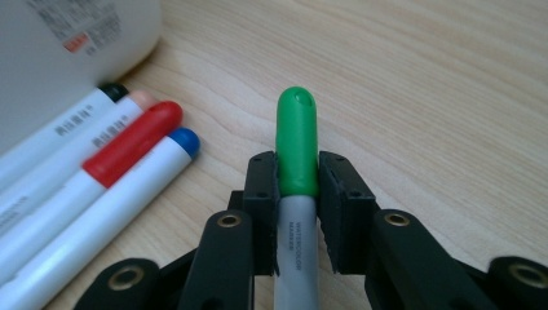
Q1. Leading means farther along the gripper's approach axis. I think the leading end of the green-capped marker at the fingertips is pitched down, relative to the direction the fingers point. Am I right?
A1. no

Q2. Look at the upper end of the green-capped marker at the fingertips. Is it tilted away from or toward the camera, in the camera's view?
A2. away

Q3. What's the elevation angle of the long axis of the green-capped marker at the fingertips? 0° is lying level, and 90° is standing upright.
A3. 1°

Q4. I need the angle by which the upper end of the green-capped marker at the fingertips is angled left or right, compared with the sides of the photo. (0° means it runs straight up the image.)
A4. left by 2°

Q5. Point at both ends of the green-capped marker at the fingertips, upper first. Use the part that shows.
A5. (295,86) and (298,197)

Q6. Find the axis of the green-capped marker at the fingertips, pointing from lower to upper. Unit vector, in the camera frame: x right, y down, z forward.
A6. [0.01, -0.89, 0.45]

